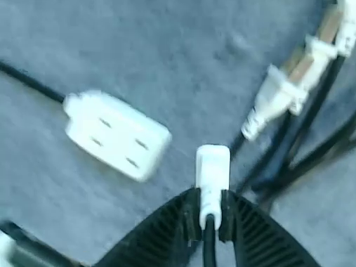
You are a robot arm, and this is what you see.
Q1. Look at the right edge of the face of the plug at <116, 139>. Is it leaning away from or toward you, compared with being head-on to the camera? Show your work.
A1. Normal (right, down, forward): [-0.24, 0.17, -0.96]
Result: Toward me

